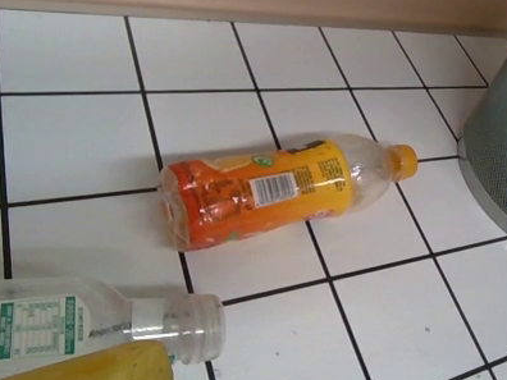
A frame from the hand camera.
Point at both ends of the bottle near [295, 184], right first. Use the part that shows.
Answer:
[415, 155] and [167, 216]
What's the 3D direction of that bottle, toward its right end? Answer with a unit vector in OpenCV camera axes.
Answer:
x=0.90, y=-0.22, z=0.37
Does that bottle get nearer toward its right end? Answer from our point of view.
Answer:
nope
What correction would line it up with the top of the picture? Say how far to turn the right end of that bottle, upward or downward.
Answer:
turn it 14° down
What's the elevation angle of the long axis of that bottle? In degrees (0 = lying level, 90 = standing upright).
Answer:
0°
